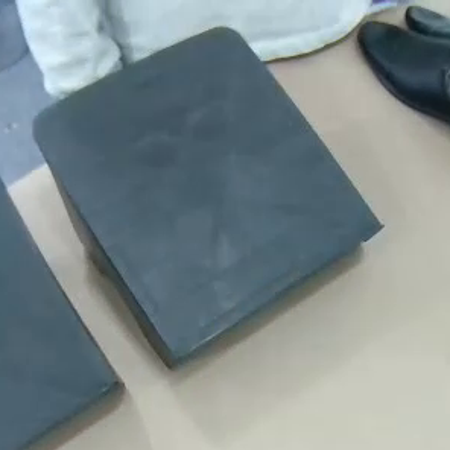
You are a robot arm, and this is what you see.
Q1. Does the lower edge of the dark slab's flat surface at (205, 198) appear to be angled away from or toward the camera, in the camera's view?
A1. Toward

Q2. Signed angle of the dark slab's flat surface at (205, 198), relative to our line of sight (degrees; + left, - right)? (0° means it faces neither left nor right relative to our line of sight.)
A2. -6

